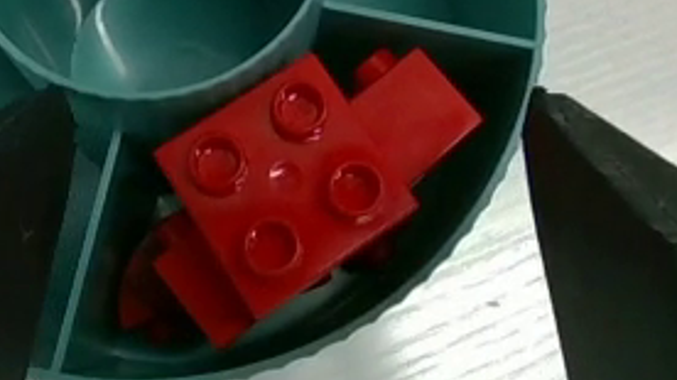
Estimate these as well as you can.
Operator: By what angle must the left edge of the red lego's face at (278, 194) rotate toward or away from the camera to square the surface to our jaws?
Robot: Turn it 5° away from the camera
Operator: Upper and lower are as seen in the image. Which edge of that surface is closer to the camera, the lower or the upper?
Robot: The lower edge
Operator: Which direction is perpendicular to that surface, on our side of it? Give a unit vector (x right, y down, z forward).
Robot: (0.08, -0.16, -0.98)
